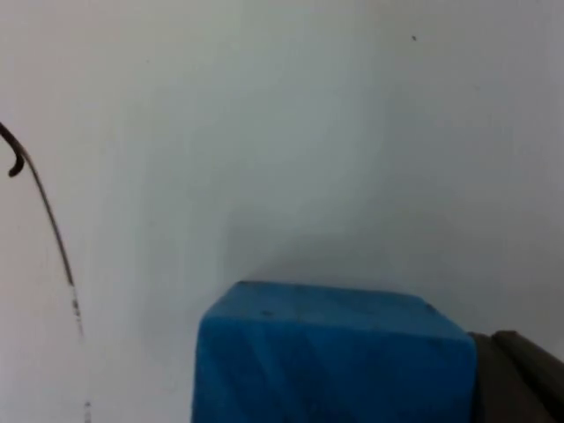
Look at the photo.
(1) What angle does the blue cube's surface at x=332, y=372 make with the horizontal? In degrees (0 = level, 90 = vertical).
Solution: 5°.
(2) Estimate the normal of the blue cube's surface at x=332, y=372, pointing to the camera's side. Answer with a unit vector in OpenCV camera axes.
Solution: [-0.07, -0.10, -0.99]
